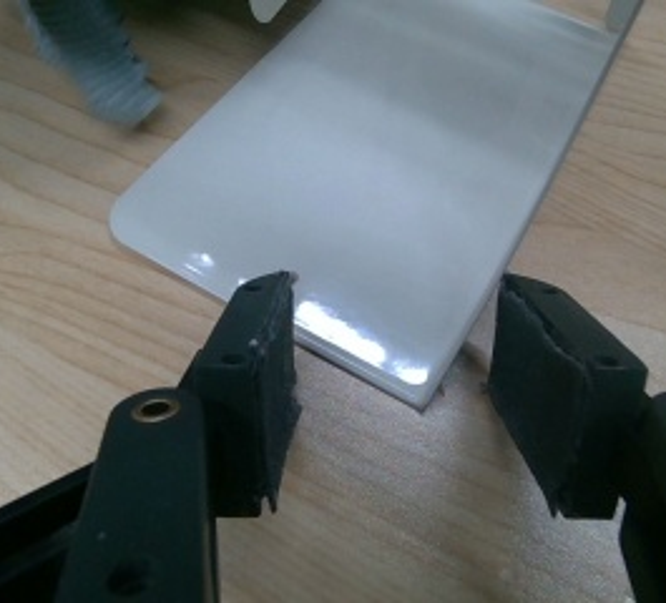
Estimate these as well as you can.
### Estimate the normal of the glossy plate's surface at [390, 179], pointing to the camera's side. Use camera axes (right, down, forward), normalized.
[-0.03, -0.49, -0.87]

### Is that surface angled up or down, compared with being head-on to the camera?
up

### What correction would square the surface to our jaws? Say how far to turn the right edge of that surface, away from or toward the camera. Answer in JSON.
{"turn": "away", "degrees": 1}

